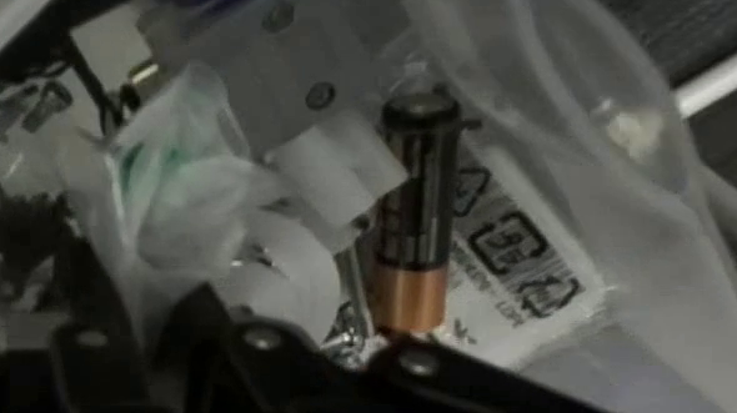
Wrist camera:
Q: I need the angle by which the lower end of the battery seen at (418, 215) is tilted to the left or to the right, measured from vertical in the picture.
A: left by 7 degrees
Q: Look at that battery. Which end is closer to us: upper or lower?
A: upper
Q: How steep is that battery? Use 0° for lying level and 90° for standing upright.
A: 4 degrees
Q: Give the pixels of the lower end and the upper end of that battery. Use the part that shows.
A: (404, 336) and (433, 92)
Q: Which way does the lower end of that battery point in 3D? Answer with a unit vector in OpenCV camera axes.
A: [-0.08, 0.95, 0.30]
